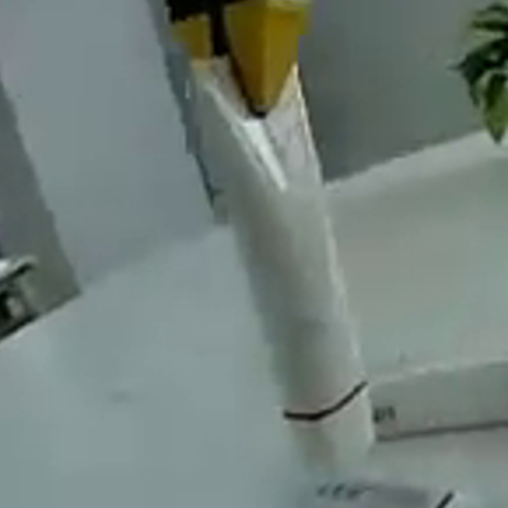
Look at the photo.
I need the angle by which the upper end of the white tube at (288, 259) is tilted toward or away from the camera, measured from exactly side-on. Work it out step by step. Ends: upper (234, 53); lower (343, 467)
Axis, lower to upper (right, down, forward): x=-0.27, y=-0.95, z=-0.16
Result: 11° toward the camera
